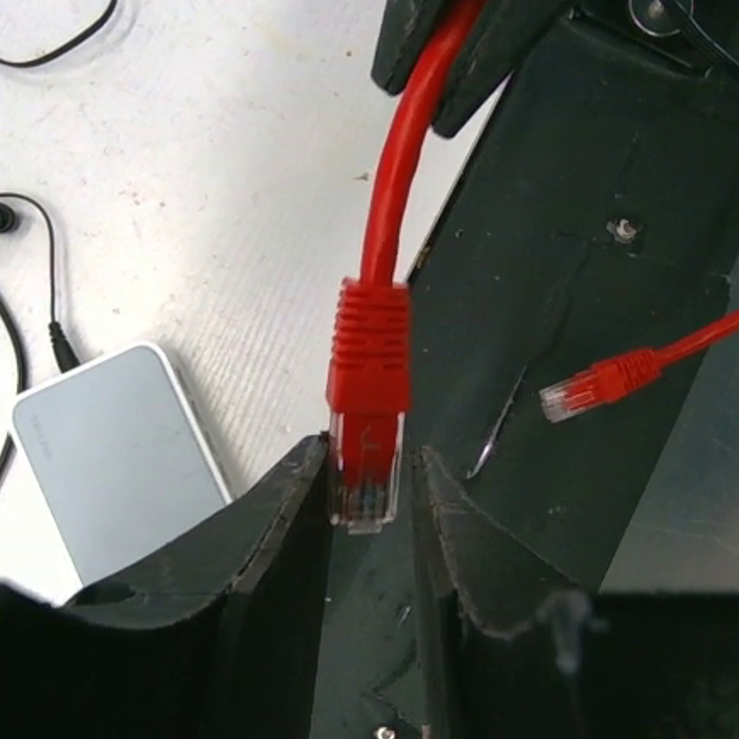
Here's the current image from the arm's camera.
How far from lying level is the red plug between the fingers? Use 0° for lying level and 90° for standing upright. 15 degrees
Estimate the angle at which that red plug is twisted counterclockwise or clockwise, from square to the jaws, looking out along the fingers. 2 degrees clockwise
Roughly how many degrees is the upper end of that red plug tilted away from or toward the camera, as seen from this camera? 13 degrees toward
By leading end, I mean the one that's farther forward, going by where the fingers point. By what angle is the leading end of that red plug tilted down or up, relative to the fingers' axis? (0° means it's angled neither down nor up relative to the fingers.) 49 degrees up
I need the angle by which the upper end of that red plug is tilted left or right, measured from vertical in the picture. 1 degree right
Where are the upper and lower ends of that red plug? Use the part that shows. column 371, row 280 and column 366, row 533
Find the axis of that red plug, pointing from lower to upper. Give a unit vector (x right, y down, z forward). (0.02, -0.98, -0.17)
